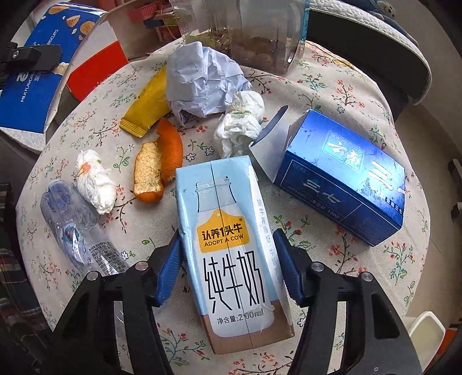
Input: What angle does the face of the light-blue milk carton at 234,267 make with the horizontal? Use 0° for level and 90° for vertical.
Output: 2°.
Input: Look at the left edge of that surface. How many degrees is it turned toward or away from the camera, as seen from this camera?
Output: Away by 1°.
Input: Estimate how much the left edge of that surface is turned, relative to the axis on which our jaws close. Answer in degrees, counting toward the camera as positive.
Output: -2
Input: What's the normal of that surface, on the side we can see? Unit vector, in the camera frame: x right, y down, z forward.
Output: x=-0.04, y=-0.39, z=-0.92
